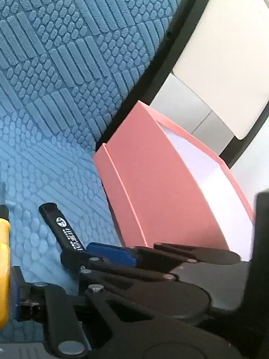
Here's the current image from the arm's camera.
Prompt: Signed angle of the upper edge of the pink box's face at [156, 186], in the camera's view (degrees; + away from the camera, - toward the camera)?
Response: 14

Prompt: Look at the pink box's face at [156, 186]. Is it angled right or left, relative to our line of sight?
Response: Left.

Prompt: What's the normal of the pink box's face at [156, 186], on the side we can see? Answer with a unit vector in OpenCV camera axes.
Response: x=-0.65, y=-0.21, z=-0.73

